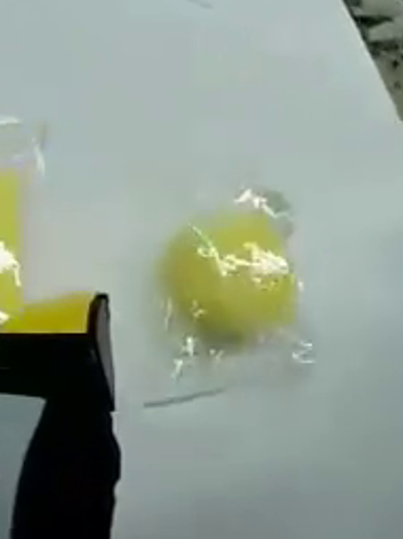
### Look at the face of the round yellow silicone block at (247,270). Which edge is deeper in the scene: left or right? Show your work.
Normal (right, down, forward): (0.63, -0.21, -0.75)
Result: the right edge

